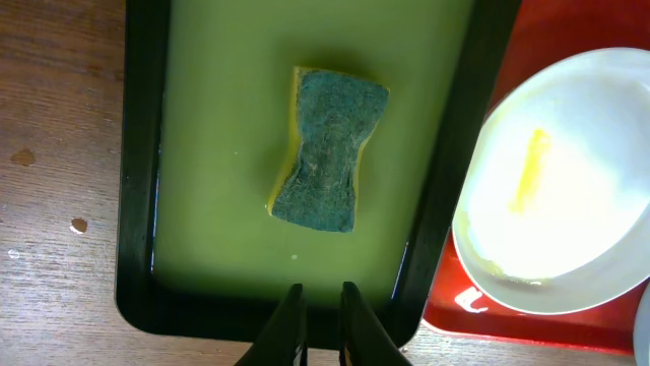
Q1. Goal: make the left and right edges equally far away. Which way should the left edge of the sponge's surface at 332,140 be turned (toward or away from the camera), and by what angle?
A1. Turn it away from the camera by 4 deg.

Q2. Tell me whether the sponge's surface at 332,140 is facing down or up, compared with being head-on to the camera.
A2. Down.

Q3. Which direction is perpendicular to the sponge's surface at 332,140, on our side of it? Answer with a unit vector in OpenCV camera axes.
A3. (0.05, 0.27, -0.96)

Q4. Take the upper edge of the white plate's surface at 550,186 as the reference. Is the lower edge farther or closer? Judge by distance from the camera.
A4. Farther.

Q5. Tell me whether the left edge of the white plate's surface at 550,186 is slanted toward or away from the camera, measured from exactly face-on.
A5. Toward.

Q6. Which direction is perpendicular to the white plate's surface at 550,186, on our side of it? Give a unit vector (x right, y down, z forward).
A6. (0.09, 0.27, -0.96)

